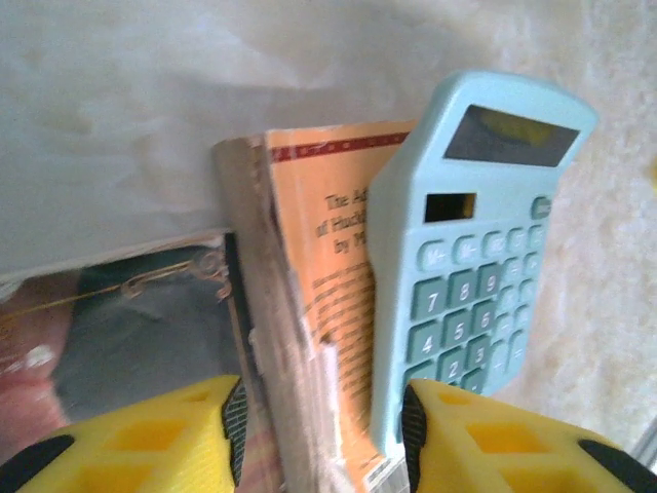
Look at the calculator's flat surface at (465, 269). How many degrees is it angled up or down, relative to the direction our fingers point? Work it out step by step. Normal (right, down, forward): [0.64, 0.19, -0.75]
Fingers: [-0.01, -0.43, 0.90]
Result: up by 12°
